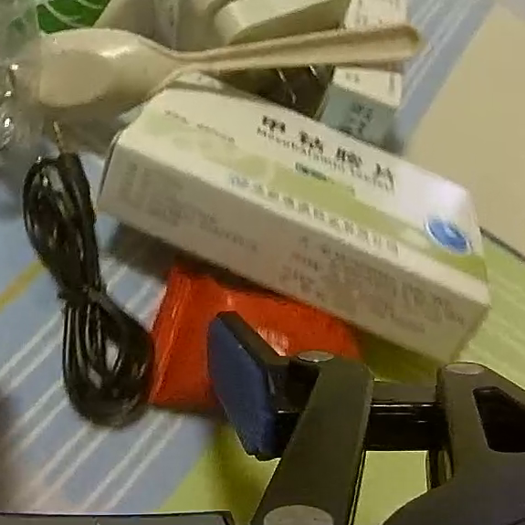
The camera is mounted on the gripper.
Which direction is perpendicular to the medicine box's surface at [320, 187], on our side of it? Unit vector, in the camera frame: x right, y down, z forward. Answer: [0.37, -0.72, -0.58]
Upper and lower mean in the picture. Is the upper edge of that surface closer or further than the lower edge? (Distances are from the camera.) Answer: Further
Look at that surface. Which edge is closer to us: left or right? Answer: Left
